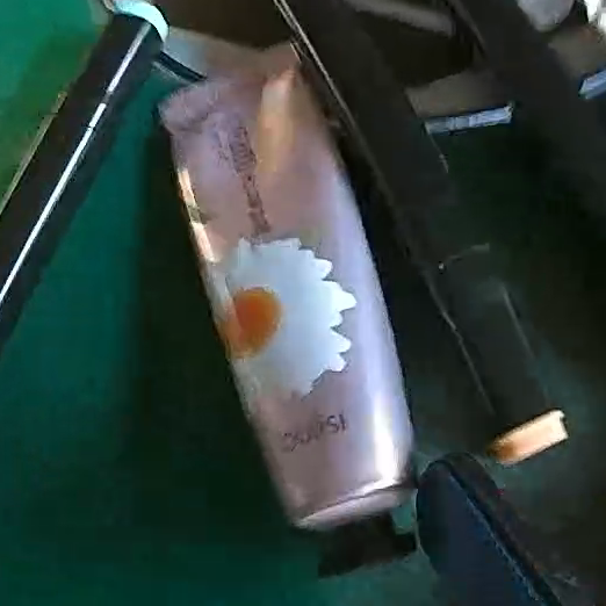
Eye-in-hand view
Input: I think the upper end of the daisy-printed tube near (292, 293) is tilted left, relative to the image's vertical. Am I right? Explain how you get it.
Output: Ends: upper (221, 67); lower (352, 521)
Result: Yes.
